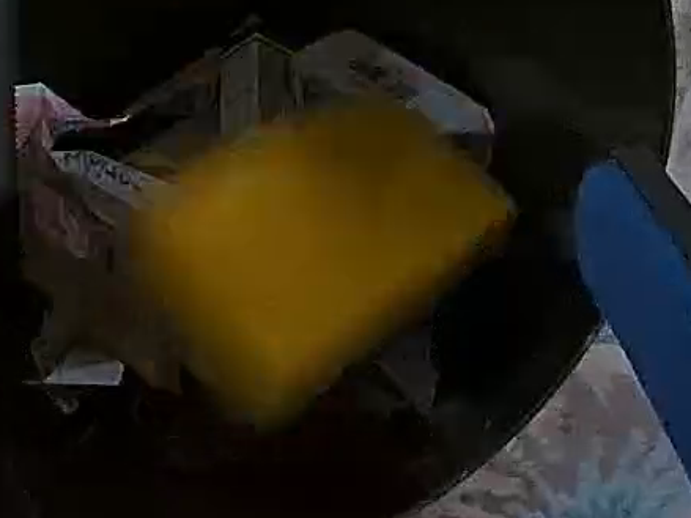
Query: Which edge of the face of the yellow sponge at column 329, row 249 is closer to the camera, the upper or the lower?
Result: The lower edge
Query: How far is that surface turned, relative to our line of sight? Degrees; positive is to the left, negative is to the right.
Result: -9
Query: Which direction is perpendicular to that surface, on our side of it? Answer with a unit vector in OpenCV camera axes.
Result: [0.16, -0.19, -0.97]
